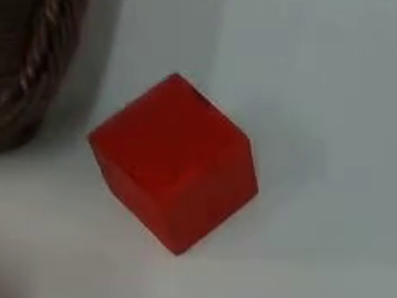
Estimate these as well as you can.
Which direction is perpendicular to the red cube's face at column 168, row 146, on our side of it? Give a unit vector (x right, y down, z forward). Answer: [-0.14, -0.54, -0.83]
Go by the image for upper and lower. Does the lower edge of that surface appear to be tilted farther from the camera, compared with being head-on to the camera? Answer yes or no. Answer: No
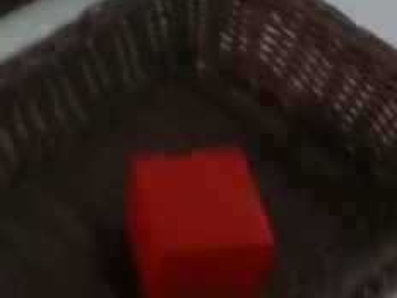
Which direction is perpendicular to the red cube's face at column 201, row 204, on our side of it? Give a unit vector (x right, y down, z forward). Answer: [0.12, -0.64, -0.76]
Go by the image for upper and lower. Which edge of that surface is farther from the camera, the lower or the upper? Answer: Upper
